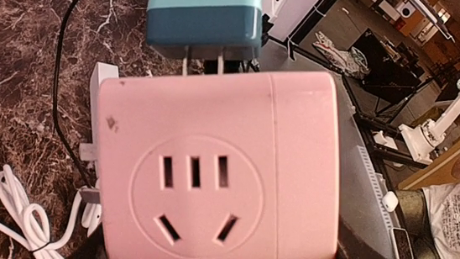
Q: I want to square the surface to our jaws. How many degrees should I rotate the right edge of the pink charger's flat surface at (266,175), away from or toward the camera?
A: 0 deg.
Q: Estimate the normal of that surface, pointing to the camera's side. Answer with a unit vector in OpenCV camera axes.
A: [0.01, 0.01, -1.00]
